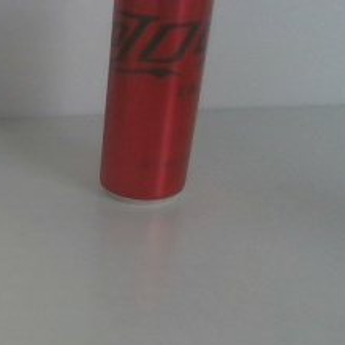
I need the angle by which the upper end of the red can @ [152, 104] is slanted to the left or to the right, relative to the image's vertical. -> Right by 4 degrees
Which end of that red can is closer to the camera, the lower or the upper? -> Upper
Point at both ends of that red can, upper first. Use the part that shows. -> [160, 0] and [145, 200]
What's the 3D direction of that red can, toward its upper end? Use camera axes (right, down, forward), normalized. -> x=0.06, y=-0.84, z=-0.54
